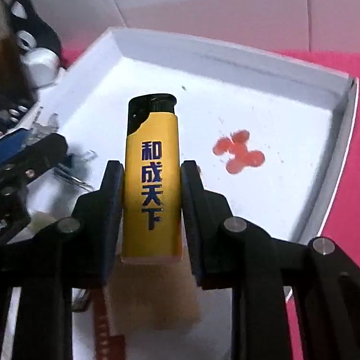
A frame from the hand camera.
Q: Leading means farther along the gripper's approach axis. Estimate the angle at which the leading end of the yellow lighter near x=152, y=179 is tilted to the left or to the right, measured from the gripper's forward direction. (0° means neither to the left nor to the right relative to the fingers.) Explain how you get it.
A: Ends: upper x=151, y=94; lower x=153, y=264
Axis, lower to upper (right, down, forward): [-0.07, -0.88, 0.48]
Fingers: [-0.09, -0.53, 0.84]
Result: 1° left
